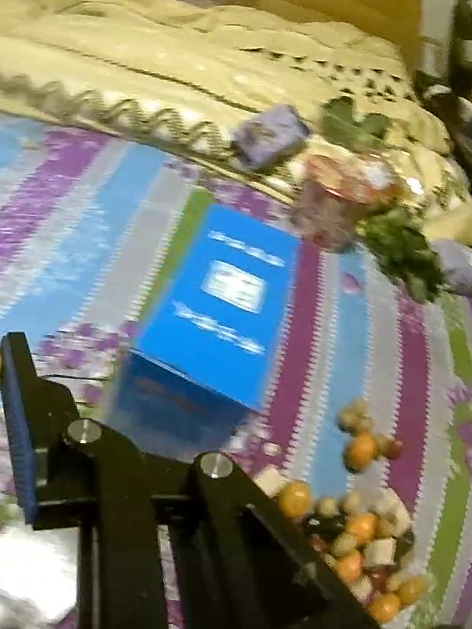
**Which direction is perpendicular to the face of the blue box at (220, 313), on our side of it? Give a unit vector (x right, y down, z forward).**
(0.35, -0.65, -0.68)

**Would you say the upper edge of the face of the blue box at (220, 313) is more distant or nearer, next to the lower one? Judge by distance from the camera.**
more distant

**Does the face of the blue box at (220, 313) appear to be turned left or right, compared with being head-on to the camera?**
right

